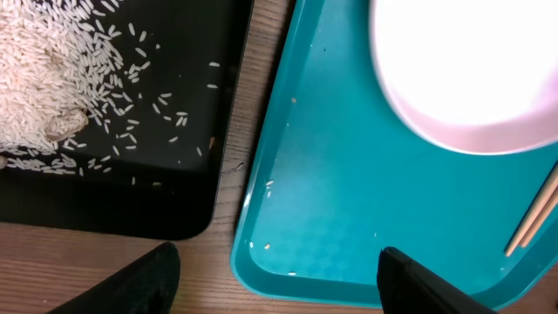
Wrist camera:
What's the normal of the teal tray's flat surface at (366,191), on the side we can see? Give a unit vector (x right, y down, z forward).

x=0.09, y=0.45, z=-0.89

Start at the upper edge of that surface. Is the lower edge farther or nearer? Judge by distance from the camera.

Farther.

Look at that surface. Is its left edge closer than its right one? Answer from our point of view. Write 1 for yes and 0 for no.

1

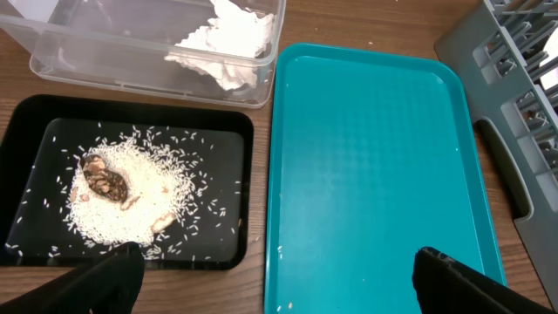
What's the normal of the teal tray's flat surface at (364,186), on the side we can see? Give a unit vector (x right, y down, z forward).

x=0.14, y=-0.34, z=-0.93

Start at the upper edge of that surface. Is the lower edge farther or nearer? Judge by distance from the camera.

Nearer.

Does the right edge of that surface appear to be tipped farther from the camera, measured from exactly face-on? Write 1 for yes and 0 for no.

1

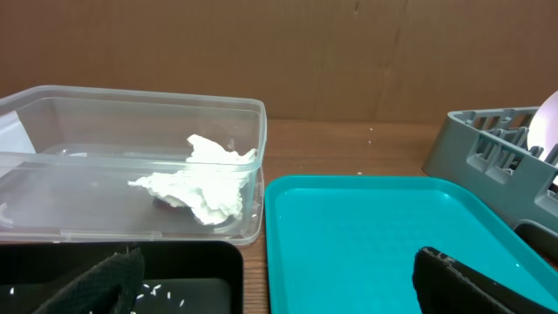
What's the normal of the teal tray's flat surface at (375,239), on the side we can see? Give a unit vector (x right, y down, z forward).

x=0.08, y=-0.86, z=-0.51

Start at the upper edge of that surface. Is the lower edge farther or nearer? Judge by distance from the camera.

Nearer.

